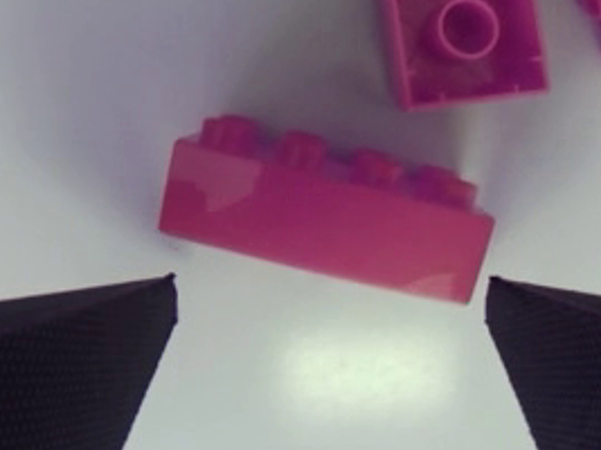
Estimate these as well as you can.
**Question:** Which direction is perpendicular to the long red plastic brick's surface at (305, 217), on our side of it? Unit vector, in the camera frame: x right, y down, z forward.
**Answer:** x=-0.08, y=0.25, z=-0.97

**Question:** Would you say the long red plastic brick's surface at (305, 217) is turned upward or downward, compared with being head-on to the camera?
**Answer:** Downward.

